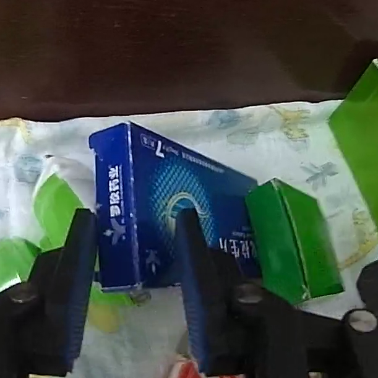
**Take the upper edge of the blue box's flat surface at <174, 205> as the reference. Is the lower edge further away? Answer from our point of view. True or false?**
false

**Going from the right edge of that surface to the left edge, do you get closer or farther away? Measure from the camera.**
closer

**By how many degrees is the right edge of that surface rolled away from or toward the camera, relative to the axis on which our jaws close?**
44 degrees away

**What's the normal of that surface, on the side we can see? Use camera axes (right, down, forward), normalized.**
x=0.78, y=-0.31, z=-0.54

